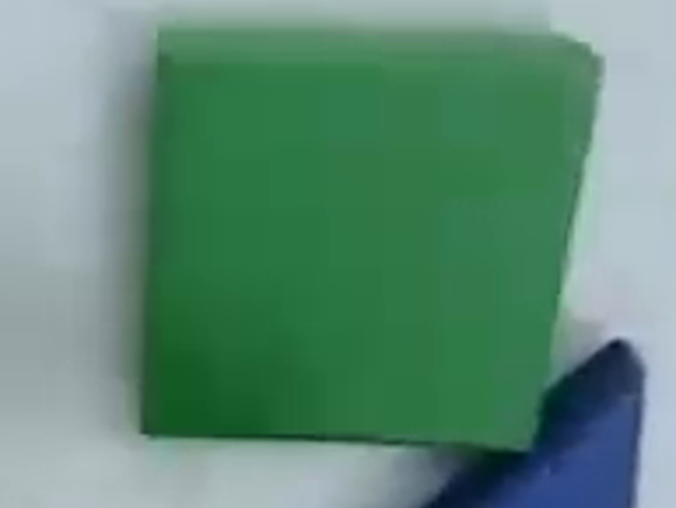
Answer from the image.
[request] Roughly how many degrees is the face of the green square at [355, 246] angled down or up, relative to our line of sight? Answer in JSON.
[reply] {"direction": "down", "degrees": 20}
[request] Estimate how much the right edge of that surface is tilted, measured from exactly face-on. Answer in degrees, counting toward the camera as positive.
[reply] -7
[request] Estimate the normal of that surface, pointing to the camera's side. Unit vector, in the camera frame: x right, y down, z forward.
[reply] x=0.10, y=0.34, z=-0.94
